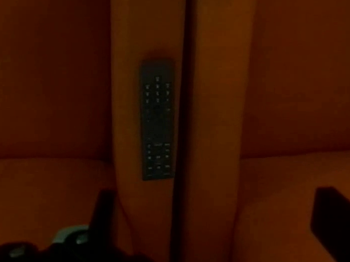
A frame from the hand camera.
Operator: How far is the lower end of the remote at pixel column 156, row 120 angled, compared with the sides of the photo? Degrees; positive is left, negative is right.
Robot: -2
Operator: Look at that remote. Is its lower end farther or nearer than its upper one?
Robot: Farther.
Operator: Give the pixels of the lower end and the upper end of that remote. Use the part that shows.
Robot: column 158, row 180 and column 154, row 58
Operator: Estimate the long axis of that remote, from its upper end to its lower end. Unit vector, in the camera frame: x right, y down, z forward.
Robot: x=0.01, y=0.93, z=0.38
